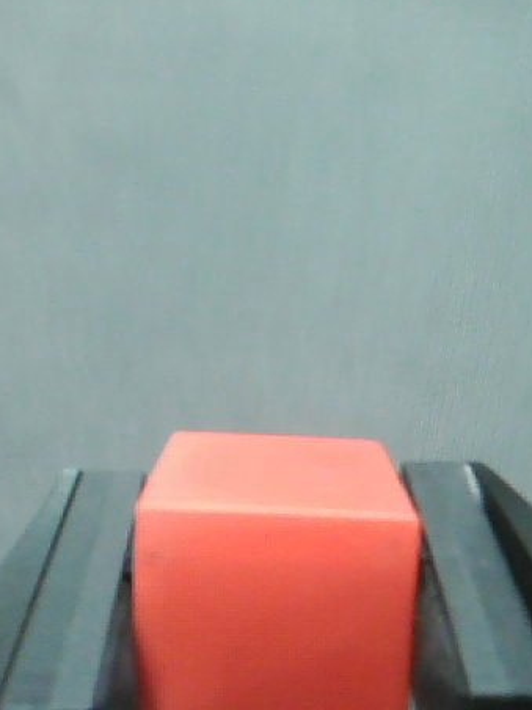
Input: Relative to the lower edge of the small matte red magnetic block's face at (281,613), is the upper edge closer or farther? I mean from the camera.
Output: closer
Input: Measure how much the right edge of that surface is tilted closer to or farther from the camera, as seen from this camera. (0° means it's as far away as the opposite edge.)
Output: 2° farther from the camera
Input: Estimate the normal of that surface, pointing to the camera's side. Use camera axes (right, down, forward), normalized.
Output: [0.01, 0.16, -0.99]
